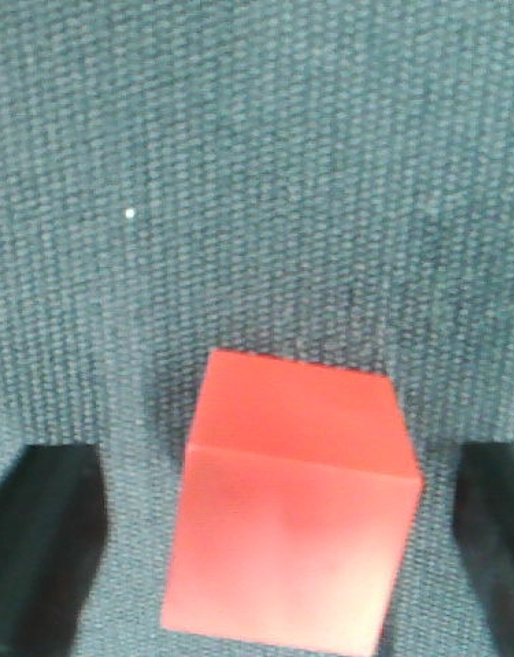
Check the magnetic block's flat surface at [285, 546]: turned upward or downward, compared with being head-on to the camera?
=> down
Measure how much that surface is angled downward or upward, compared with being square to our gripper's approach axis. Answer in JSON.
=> {"direction": "down", "degrees": 2}
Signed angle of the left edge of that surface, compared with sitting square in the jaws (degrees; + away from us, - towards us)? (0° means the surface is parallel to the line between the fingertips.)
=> 4
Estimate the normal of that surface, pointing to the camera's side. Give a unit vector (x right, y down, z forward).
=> [-0.08, 0.43, -0.90]
